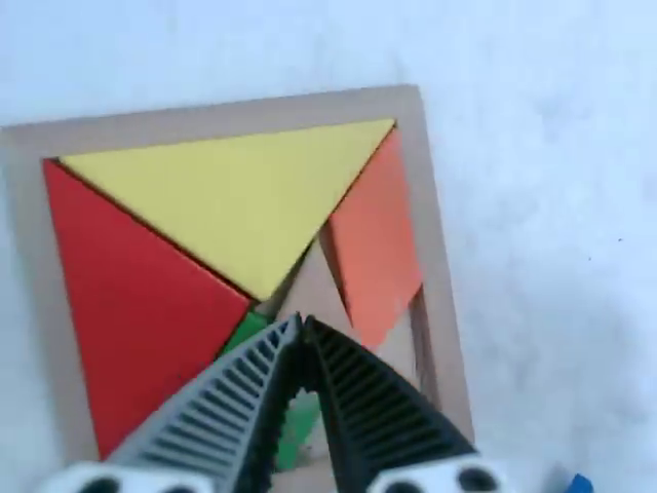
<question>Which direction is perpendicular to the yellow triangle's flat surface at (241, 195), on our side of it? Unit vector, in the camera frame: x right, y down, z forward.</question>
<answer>[0.16, -0.01, -0.99]</answer>
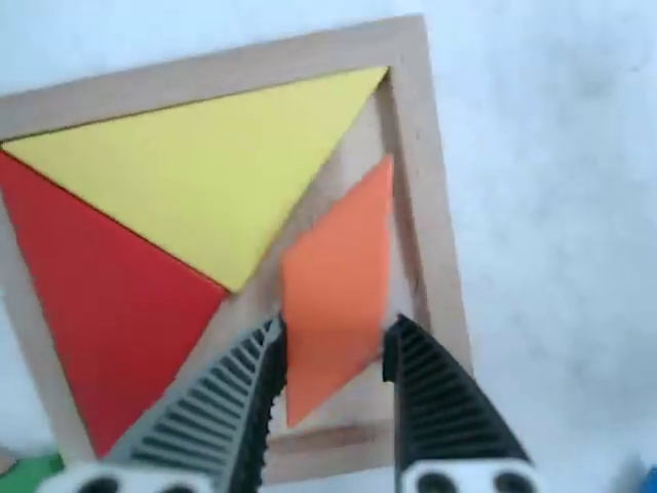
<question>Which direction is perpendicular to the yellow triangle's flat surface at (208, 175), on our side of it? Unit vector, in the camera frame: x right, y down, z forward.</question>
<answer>[0.01, 0.16, -0.99]</answer>
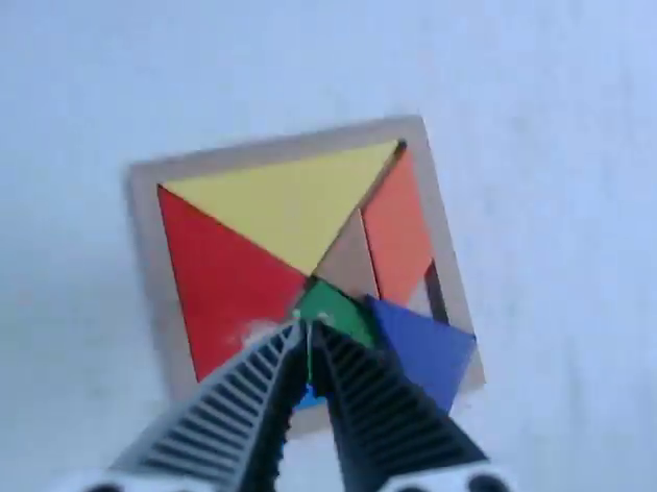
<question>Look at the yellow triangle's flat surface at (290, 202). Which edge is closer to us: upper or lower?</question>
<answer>Lower</answer>
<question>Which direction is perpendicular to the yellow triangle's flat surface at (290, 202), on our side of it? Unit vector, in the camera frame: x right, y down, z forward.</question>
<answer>[0.09, -0.13, -0.99]</answer>
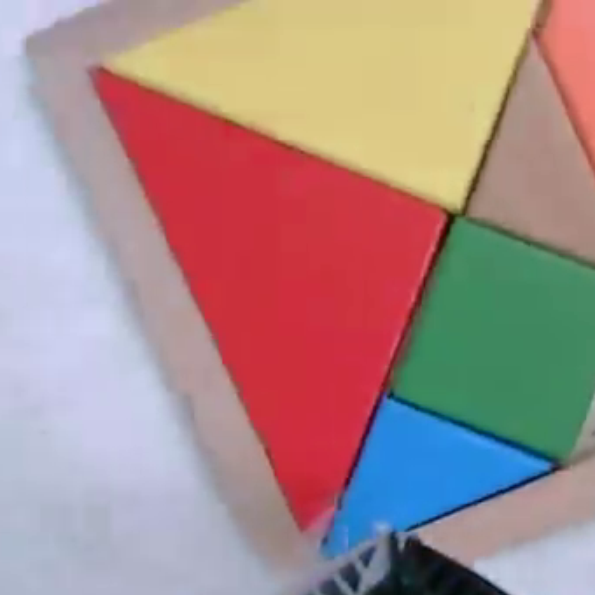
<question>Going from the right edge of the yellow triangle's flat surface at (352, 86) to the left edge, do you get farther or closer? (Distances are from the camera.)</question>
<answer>Farther</answer>
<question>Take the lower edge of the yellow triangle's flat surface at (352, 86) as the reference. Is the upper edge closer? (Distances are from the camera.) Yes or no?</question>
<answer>No</answer>
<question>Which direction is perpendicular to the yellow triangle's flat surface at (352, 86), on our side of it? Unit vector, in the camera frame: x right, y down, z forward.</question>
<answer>[-0.21, -0.09, -0.97]</answer>
